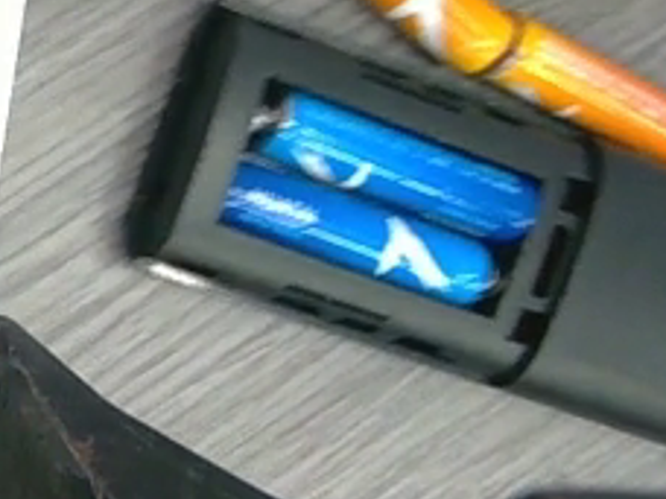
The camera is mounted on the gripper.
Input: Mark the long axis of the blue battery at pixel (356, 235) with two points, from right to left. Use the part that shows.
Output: (495, 284) and (229, 190)
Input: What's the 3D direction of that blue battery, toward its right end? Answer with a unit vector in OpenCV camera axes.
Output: x=0.79, y=0.29, z=0.54
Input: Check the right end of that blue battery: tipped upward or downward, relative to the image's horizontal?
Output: Downward.
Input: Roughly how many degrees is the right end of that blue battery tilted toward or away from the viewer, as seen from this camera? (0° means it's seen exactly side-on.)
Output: 34 degrees away from the viewer.
